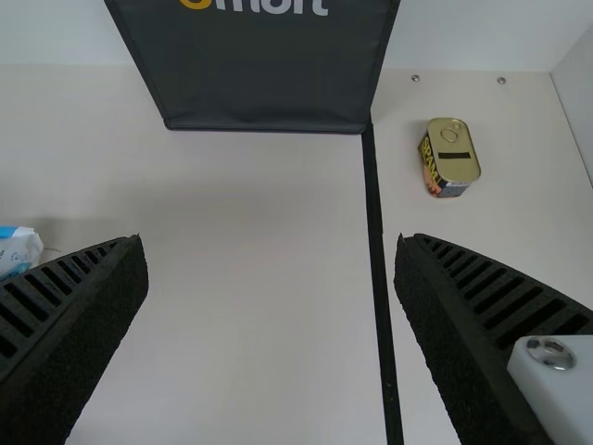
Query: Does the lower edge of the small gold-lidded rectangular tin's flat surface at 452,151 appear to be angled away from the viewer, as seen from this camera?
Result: Nope.
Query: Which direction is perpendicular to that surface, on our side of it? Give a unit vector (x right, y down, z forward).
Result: [0.00, -0.42, -0.91]
